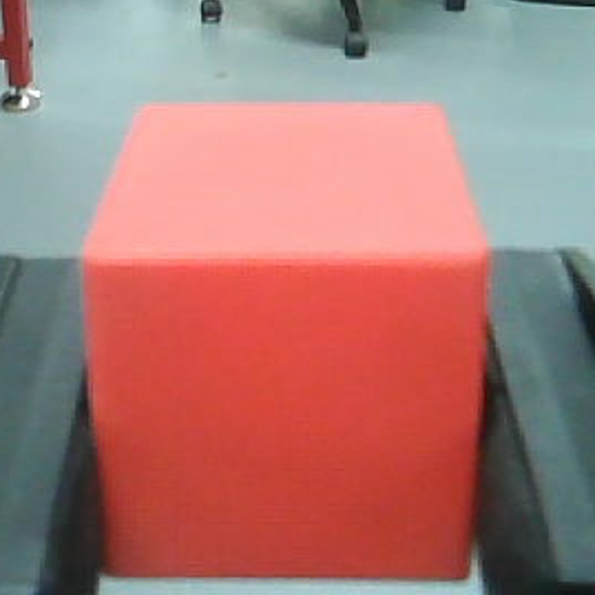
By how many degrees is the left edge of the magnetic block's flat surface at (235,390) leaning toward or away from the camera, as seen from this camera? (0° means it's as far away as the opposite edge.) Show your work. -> Normal (right, down, forward): (0.06, 0.55, -0.83)
Result: 1° toward the camera
